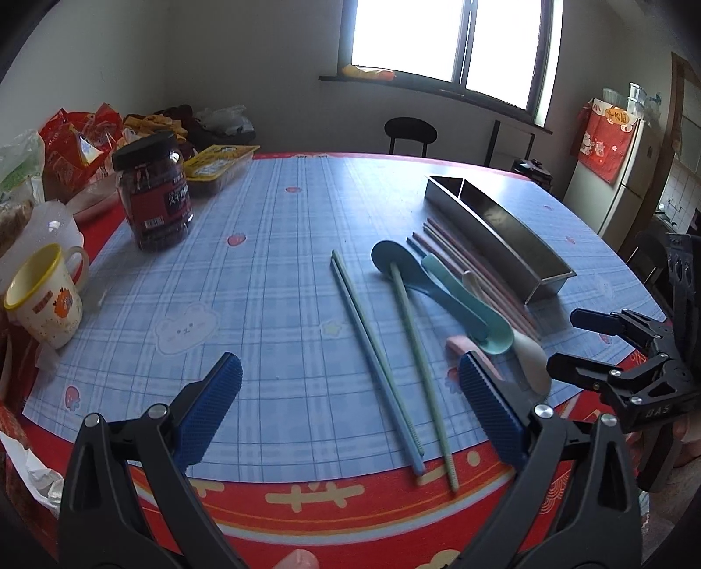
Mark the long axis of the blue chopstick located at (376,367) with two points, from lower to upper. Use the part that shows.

(422,474) and (331,257)

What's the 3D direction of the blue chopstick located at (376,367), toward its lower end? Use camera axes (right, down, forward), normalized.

[0.30, 0.68, -0.67]

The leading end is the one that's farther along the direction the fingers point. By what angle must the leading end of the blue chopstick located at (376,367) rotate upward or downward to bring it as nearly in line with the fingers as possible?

turn it 29 degrees down

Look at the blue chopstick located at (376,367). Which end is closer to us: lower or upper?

lower

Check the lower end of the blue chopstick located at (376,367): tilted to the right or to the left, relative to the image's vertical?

right

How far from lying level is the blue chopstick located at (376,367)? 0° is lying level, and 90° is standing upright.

0 degrees

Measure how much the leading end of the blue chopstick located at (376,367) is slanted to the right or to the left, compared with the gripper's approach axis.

19 degrees left

